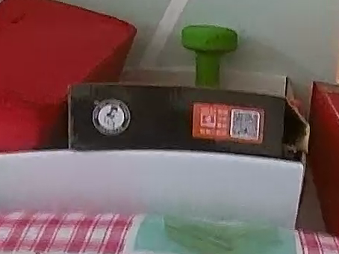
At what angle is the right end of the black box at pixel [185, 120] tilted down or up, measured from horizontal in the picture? 5° down
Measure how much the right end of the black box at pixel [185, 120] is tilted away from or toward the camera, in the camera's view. 0°
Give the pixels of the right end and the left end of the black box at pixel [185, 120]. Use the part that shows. [302, 137] and [66, 115]
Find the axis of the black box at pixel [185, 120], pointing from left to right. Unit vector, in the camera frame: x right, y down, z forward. (1.00, 0.08, -0.03)
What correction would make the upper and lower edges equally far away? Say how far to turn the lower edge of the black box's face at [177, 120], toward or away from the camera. 0°
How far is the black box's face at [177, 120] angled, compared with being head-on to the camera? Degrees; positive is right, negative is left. -1
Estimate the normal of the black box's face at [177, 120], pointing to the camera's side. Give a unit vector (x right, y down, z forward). (-0.03, 0.01, -1.00)
